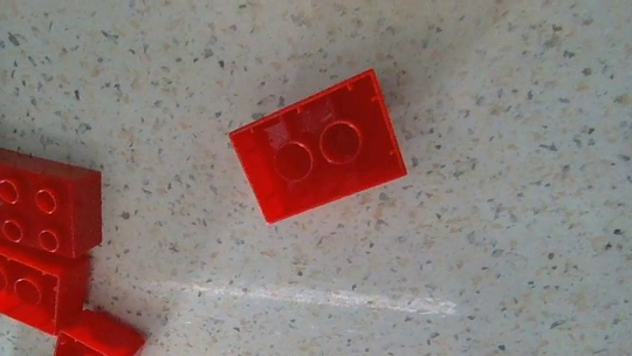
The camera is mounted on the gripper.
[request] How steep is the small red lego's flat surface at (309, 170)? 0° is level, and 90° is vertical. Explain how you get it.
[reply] Normal (right, down, forward): [-0.15, 0.13, -0.98]
Up: [-0.17, 0.20, -0.96]
Result: 5°
